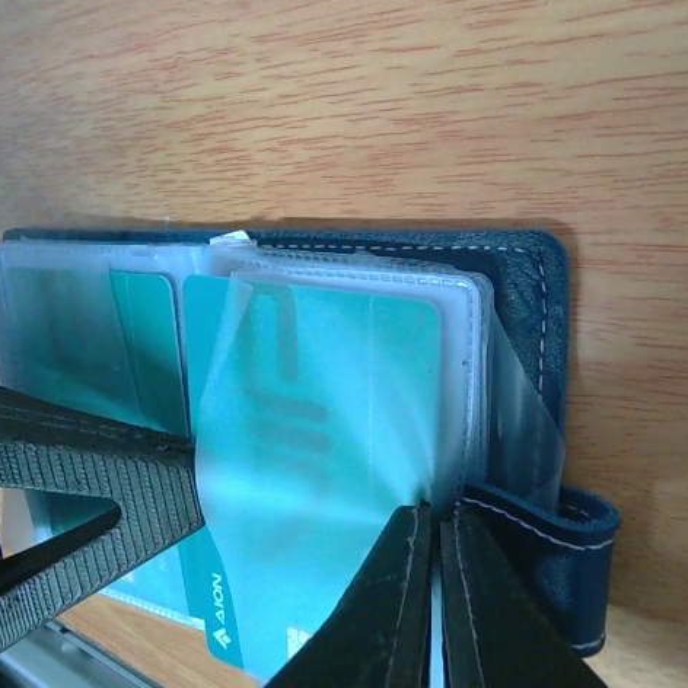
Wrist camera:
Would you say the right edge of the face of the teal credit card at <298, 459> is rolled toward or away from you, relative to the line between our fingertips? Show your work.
Normal (right, down, forward): x=-0.57, y=0.19, z=-0.80
Line between the fingertips: x=0.99, y=0.00, z=-0.16
Result: toward
